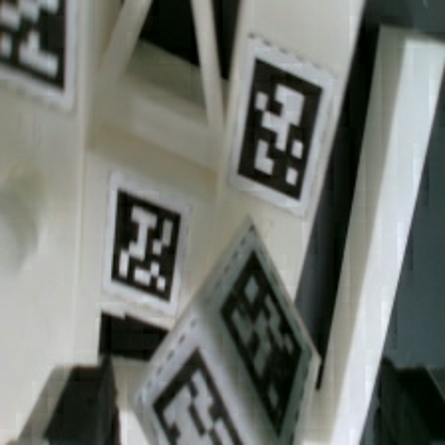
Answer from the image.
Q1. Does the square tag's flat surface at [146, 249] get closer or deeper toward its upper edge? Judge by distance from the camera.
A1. closer

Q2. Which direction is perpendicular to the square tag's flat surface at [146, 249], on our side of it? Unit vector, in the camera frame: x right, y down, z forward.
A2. [-0.03, 0.39, -0.92]

